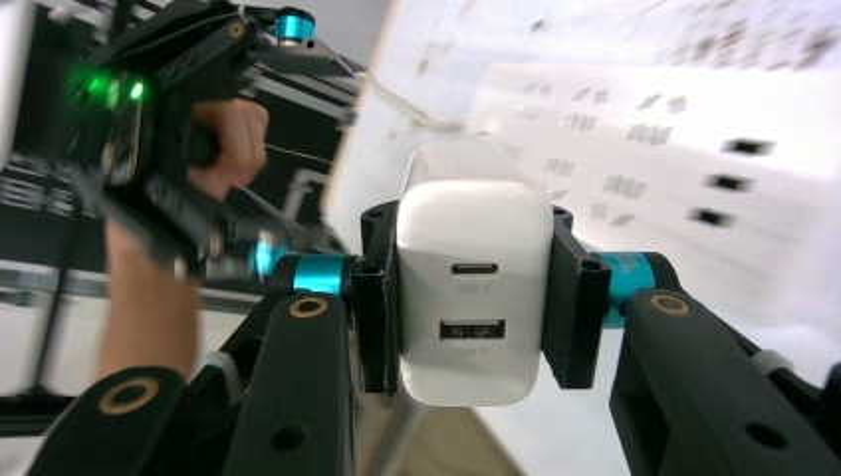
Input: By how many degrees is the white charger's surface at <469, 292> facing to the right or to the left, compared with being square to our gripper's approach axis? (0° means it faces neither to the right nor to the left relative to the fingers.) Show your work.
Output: Normal (right, down, forward): [-0.02, 0.27, -0.96]
Fingers: [-0.01, -0.31, 0.95]
Result: 2° left
